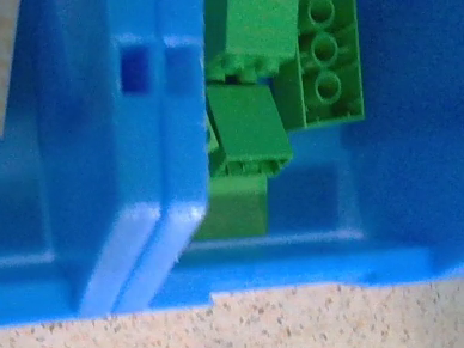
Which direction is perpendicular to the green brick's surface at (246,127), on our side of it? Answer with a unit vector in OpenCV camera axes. (0.41, -0.50, -0.76)
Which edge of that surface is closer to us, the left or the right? left
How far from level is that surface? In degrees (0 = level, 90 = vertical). 27°
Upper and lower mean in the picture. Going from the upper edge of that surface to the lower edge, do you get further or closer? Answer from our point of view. closer
